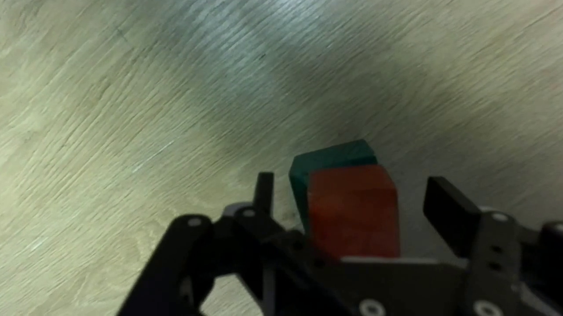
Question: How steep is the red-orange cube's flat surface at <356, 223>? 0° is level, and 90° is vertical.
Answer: 7 degrees

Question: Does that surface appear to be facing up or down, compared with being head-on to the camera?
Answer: Down

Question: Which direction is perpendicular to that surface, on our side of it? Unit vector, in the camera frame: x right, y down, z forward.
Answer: x=-0.09, y=0.11, z=-0.99

